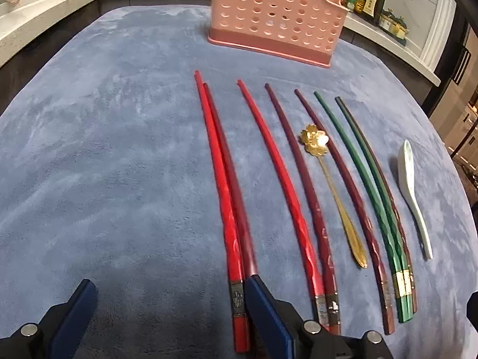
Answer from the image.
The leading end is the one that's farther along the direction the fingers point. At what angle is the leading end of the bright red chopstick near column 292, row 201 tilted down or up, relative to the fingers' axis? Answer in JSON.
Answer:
{"direction": "up", "degrees": 48}
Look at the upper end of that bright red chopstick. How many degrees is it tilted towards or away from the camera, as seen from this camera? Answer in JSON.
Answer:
{"direction": "away", "degrees": 32}
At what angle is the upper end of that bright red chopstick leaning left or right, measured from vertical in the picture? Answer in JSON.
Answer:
{"direction": "left", "degrees": 19}
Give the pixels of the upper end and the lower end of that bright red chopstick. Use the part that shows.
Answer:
column 238, row 80 and column 322, row 329
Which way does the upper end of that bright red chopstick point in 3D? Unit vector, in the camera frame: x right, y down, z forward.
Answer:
[-0.23, -0.82, 0.53]
